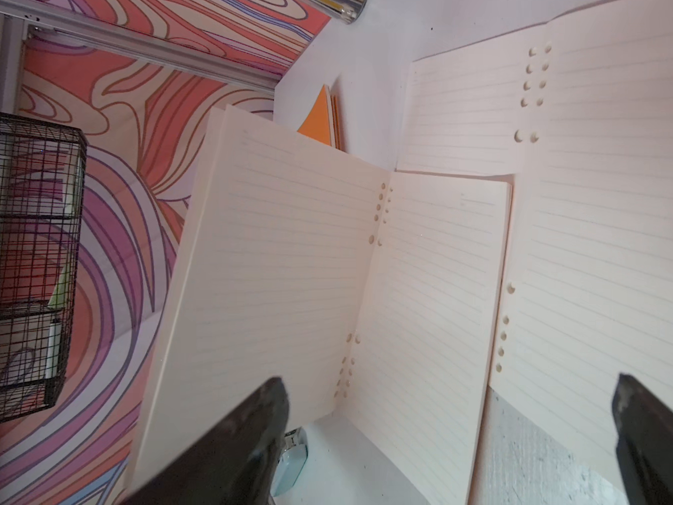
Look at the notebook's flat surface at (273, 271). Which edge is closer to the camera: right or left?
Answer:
the left edge
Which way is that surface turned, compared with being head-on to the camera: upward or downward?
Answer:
downward
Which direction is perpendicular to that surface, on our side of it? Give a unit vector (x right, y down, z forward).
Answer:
x=0.59, y=0.29, z=-0.75
